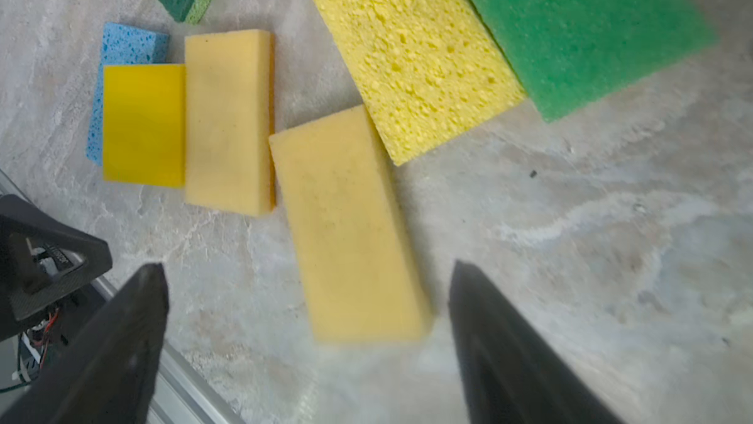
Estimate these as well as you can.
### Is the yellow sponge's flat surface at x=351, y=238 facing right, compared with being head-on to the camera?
nope

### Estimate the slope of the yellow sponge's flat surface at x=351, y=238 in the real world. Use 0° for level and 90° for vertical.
0°

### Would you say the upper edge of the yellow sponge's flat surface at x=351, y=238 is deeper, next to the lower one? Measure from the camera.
nope

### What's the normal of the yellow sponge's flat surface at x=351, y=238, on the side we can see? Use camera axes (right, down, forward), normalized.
[-0.39, 0.24, -0.89]

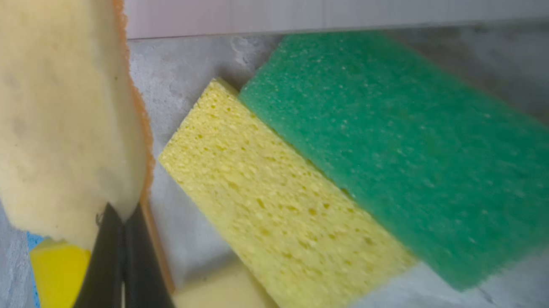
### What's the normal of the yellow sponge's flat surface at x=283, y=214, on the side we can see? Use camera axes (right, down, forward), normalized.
[-0.23, 0.28, -0.93]

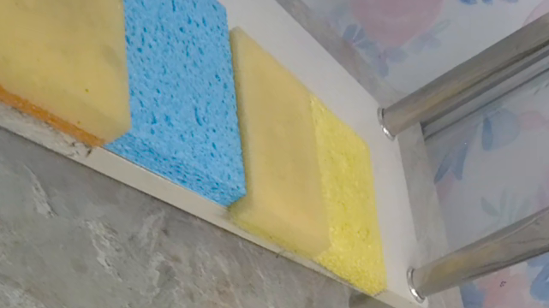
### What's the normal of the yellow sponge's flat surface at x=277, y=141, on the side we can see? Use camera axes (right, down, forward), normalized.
[0.74, -0.43, -0.52]

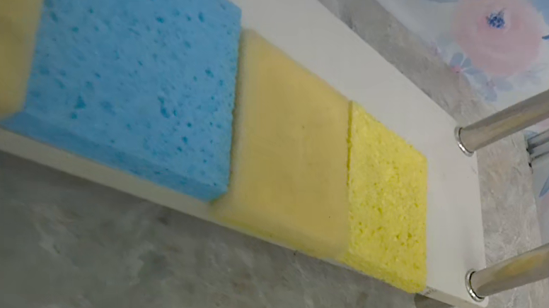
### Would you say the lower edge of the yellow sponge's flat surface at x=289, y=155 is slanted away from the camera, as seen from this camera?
nope

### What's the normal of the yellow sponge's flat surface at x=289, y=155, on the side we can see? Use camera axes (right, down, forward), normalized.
[0.59, -0.39, -0.71]

